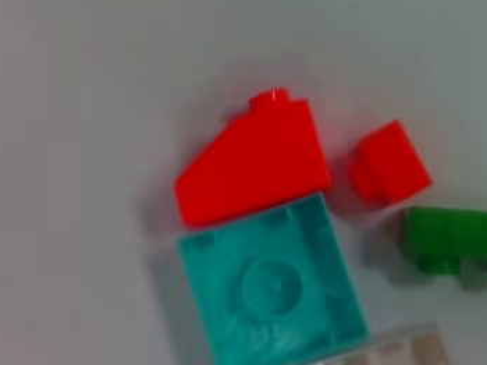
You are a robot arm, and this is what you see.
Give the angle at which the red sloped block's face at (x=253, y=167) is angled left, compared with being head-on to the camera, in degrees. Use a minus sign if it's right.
5
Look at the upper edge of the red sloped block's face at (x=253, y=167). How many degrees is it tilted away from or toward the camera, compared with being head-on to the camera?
6° away from the camera
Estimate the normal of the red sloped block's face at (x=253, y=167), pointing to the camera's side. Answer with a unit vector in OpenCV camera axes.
(-0.10, -0.08, -0.99)
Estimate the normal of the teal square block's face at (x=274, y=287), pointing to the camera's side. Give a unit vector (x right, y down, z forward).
(-0.06, -0.08, -1.00)
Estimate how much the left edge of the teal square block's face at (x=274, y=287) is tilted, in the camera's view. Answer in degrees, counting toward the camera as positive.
-1
